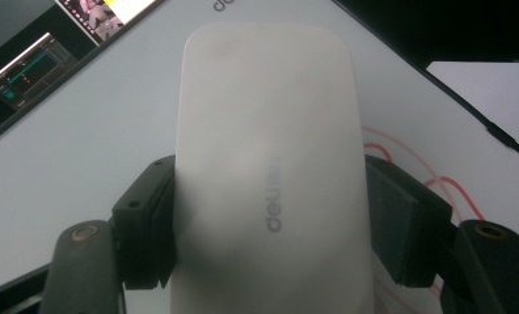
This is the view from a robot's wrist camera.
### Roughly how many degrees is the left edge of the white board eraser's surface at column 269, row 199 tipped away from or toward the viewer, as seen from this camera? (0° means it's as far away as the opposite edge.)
6° toward

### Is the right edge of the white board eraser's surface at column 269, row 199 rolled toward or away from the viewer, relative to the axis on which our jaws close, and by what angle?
1° away

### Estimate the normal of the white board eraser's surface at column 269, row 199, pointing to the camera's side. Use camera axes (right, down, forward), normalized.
(0.08, -0.22, -0.97)

